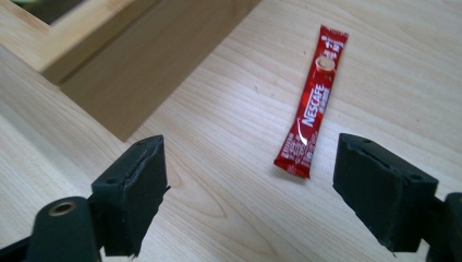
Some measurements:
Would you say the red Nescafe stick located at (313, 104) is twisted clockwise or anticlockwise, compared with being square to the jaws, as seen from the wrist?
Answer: clockwise
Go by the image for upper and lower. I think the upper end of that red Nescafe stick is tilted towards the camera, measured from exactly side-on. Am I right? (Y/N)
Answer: N
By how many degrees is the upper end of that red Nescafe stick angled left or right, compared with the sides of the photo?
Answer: right by 17°
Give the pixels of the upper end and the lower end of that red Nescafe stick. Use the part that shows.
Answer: (336, 27) and (291, 173)
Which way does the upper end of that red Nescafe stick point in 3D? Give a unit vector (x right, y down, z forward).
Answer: (0.38, -0.84, 0.39)
